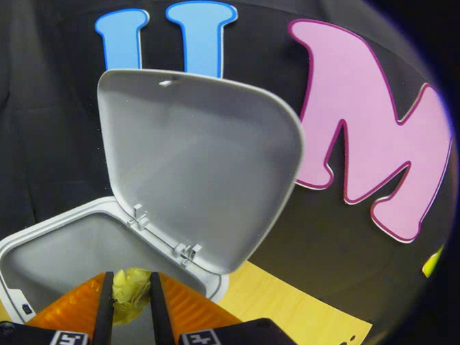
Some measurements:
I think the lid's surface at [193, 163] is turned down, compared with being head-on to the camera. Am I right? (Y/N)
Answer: Y
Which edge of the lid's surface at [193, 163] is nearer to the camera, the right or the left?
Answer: right
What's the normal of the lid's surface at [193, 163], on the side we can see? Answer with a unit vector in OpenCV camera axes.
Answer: x=-0.43, y=0.36, z=-0.83
